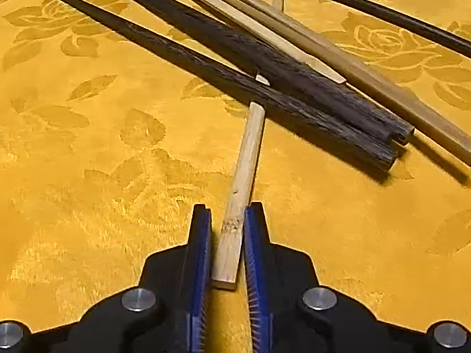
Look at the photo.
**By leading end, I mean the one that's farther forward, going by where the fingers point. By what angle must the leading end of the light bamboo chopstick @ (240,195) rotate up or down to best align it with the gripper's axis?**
turn it 27 deg down

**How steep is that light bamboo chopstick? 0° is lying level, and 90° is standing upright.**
0 deg

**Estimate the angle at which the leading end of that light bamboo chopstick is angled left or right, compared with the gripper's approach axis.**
13 deg right

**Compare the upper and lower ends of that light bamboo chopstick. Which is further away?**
the upper end

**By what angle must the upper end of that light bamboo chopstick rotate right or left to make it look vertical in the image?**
turn it 12 deg left

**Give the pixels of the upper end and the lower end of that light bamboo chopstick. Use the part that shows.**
(259,101) and (219,287)

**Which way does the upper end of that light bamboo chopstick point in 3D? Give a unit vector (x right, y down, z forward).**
[0.17, -0.76, 0.63]

